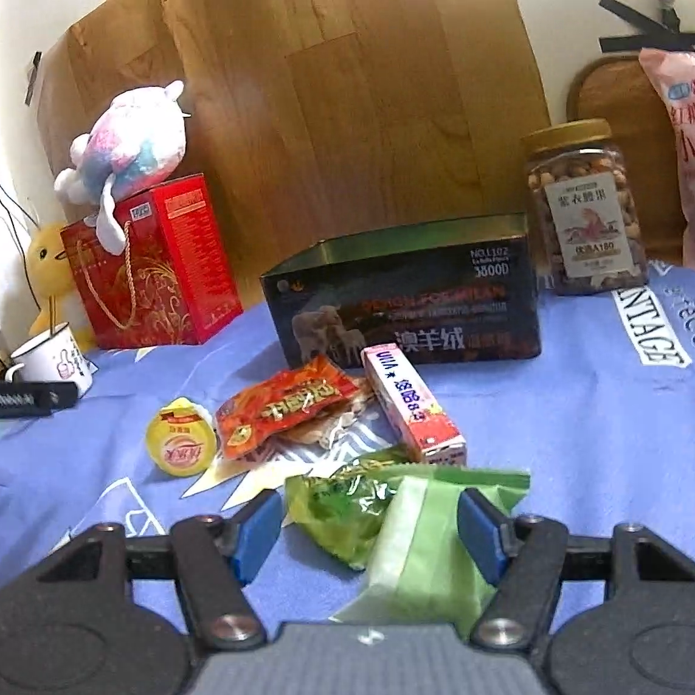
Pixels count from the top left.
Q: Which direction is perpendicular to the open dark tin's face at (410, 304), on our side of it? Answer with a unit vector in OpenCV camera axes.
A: [-0.37, 0.42, -0.83]
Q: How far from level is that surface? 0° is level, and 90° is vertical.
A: 85°.
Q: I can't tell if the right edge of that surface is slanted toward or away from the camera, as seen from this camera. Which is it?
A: Toward the camera.
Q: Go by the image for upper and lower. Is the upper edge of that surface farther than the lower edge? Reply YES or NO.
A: NO
